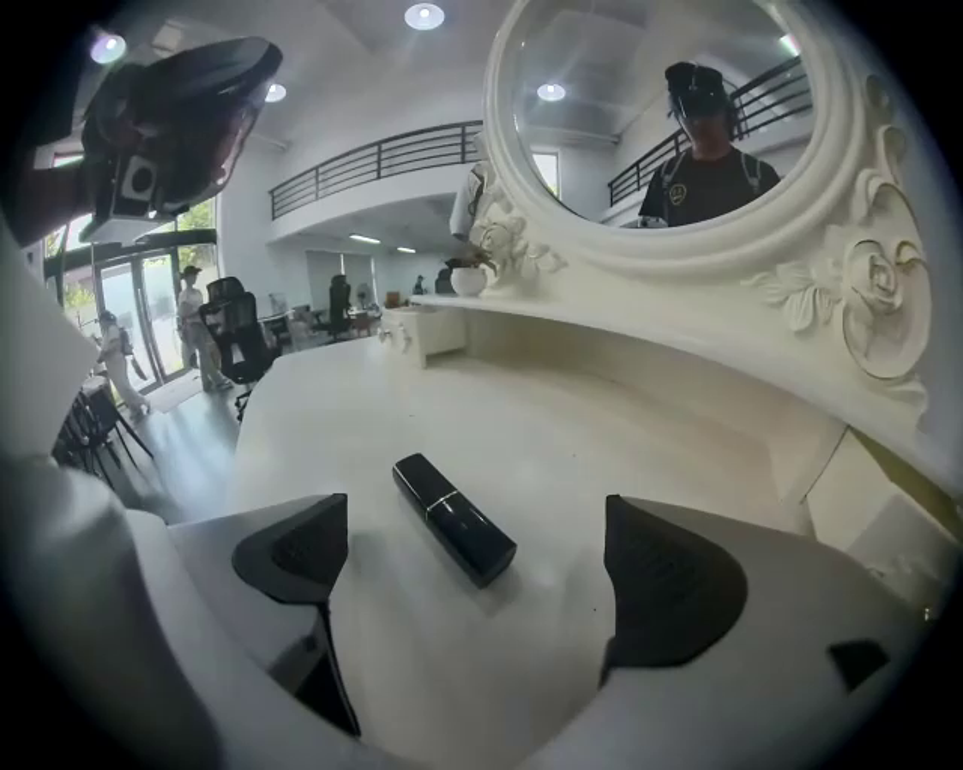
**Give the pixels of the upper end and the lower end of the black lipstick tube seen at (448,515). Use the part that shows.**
(402,457) and (500,573)

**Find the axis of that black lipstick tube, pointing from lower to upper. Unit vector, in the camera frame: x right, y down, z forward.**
x=-0.66, y=-0.38, z=0.64

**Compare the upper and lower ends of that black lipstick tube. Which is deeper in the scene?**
the upper end

